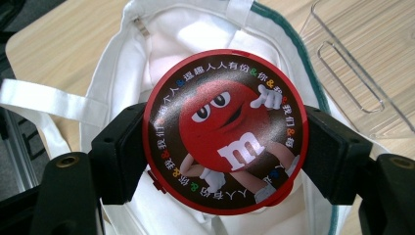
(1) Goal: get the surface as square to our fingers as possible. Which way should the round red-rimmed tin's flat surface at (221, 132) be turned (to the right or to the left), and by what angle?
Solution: turn it 1° right
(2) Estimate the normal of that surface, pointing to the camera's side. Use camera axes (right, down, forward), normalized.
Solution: x=-0.01, y=-0.03, z=-1.00
